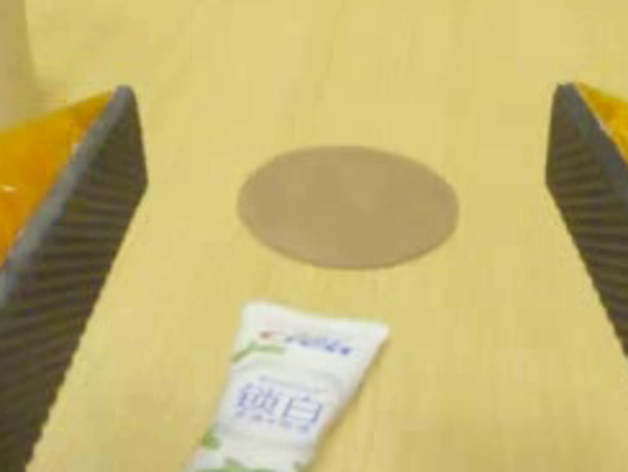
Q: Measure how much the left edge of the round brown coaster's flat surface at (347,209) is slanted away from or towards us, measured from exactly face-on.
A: Towards by 5°.
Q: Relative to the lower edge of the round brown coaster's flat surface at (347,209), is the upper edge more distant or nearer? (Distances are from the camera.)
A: More distant.
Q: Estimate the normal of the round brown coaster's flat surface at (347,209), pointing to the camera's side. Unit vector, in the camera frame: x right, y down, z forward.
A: (0.04, -0.65, -0.76)
